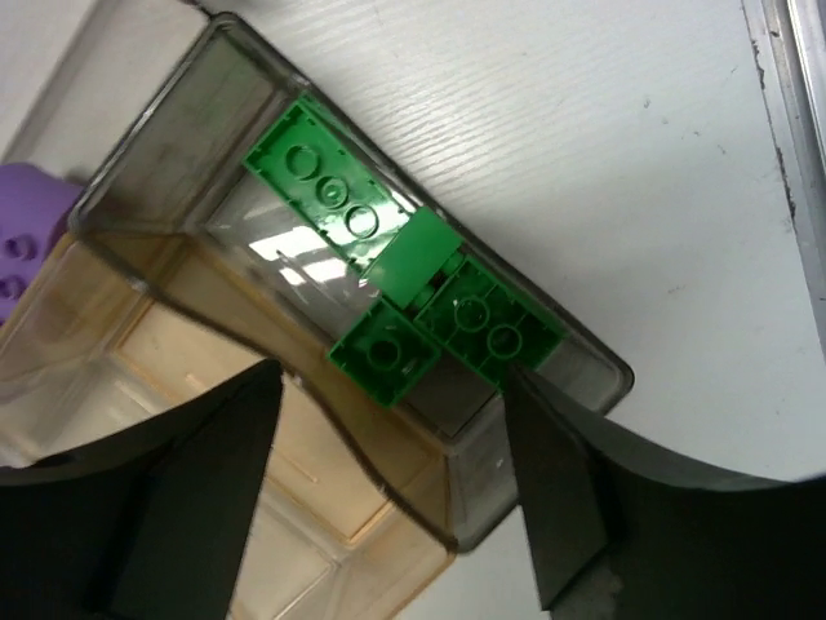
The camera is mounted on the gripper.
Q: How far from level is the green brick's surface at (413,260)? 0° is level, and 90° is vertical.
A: 5 degrees
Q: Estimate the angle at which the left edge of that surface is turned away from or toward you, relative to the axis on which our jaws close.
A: away by 2 degrees
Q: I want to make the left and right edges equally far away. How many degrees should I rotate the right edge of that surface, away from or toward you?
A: turn it away from me by 2 degrees
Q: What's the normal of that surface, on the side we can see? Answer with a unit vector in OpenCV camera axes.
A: [-0.03, 0.12, -0.99]
